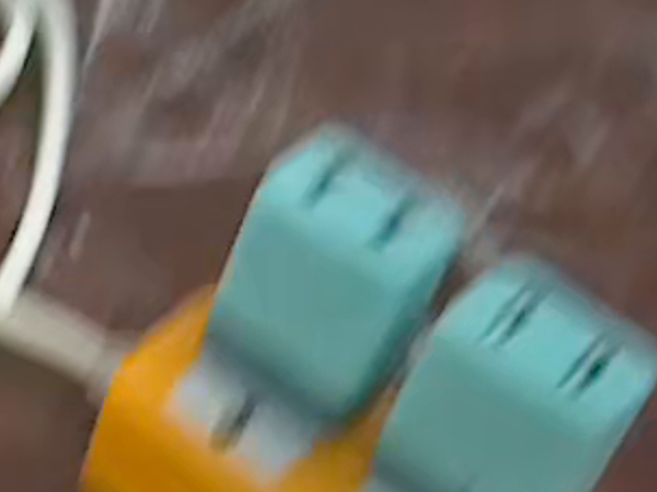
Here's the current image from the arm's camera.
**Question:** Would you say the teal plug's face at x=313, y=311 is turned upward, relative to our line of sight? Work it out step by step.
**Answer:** Normal (right, down, forward): (-0.50, 0.37, -0.79)
Result: No.

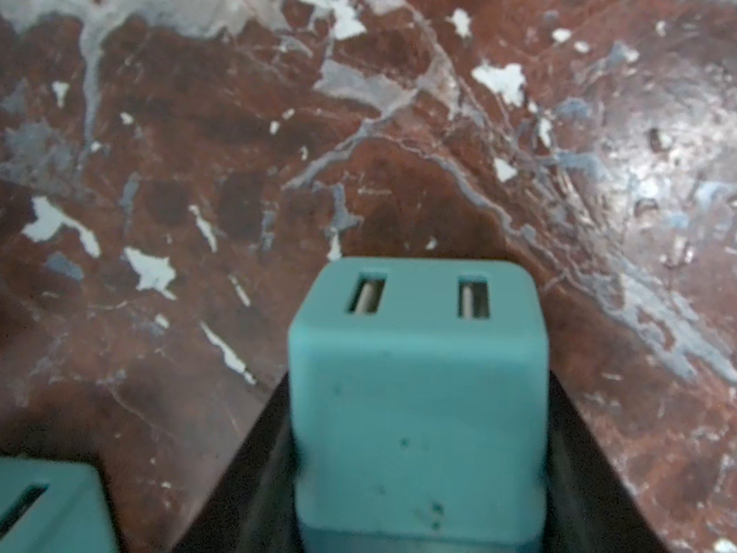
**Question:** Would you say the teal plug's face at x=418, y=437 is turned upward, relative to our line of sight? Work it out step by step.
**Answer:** Normal (right, down, forward): (-0.18, 0.38, -0.90)
Result: No.

